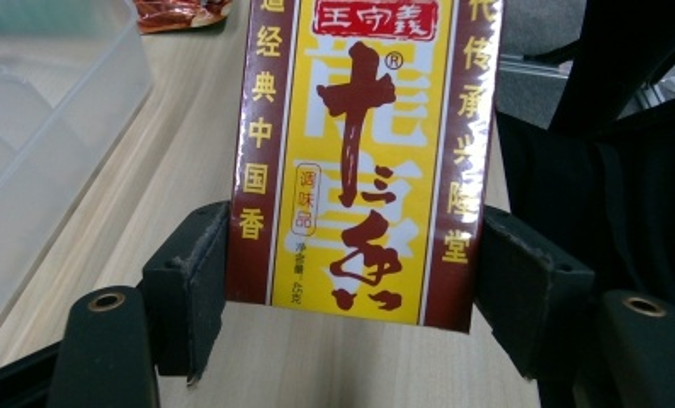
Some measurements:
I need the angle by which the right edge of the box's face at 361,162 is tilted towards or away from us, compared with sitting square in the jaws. Towards by 6 degrees
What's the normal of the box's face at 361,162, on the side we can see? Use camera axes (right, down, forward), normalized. [-0.05, 0.02, -1.00]
